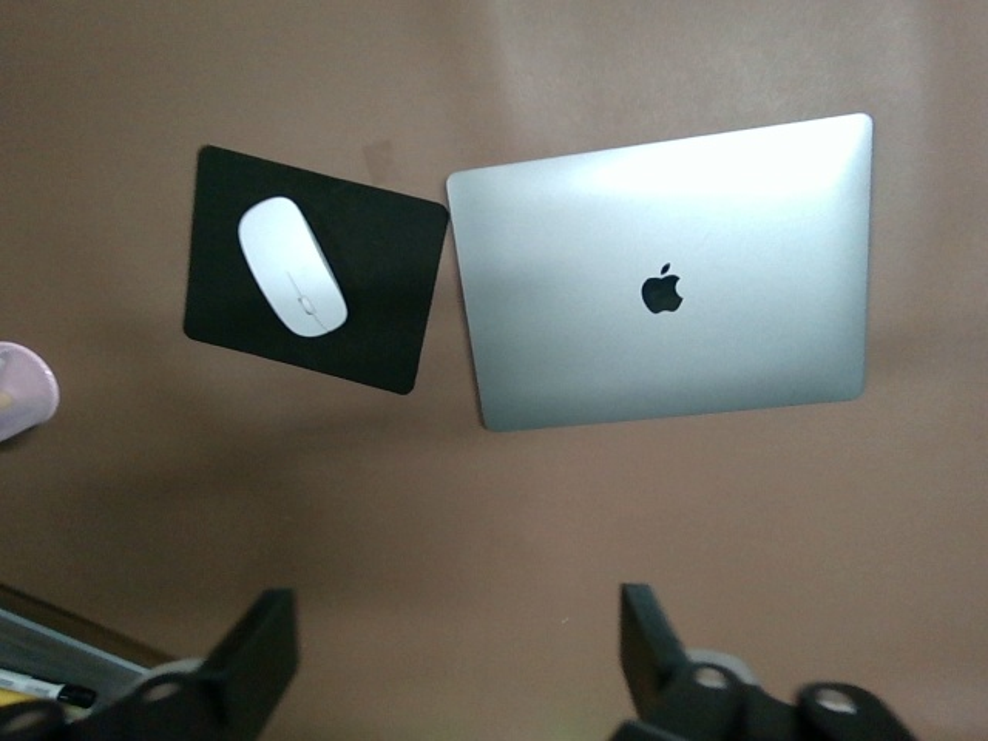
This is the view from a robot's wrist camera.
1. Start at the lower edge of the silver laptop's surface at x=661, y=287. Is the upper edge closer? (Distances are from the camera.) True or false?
True.
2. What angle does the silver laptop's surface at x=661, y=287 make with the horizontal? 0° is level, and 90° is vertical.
0 degrees.
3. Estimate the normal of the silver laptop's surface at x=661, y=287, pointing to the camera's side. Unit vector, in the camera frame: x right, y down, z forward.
[-0.10, 0.29, -0.95]
